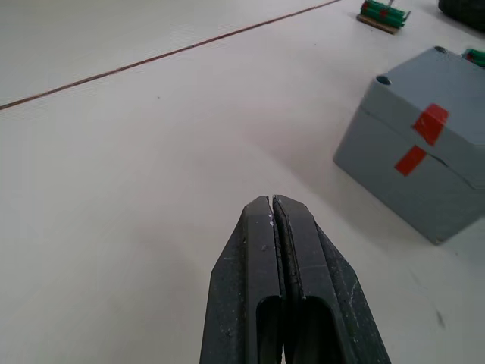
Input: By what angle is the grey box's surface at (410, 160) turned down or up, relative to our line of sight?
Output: down by 27 deg
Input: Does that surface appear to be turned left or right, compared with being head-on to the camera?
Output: left
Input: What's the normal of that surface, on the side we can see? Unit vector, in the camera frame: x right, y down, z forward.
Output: (-0.76, 0.45, -0.47)
